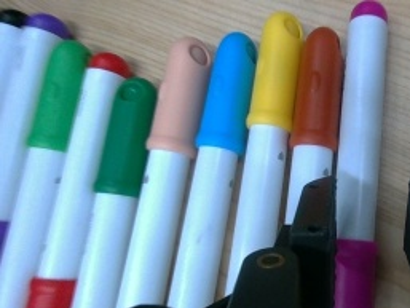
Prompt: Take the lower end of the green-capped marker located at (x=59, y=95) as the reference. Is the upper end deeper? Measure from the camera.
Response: Yes.

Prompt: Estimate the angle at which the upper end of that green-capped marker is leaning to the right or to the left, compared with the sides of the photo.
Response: 14 degrees to the right.

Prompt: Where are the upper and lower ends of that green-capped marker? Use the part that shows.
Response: (x=73, y=40) and (x=46, y=149)

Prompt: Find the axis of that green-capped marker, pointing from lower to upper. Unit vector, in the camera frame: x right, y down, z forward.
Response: [0.17, -0.96, 0.20]

